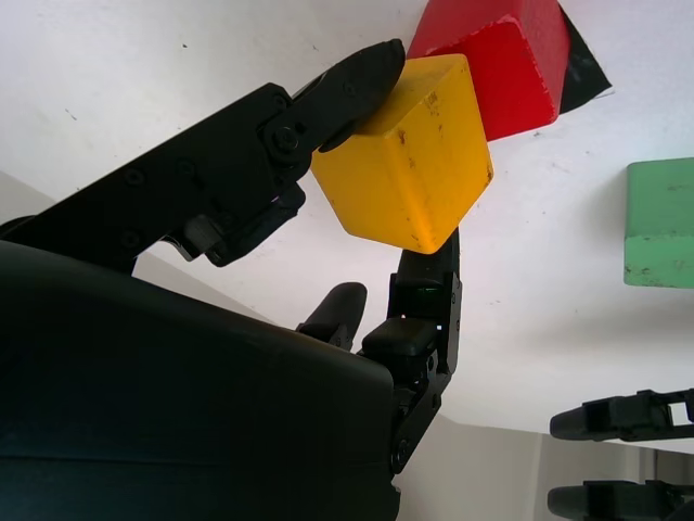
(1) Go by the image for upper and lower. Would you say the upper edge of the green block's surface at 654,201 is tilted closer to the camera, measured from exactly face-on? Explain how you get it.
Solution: Normal (right, down, forward): [-0.49, -0.52, -0.70]
Result: No.
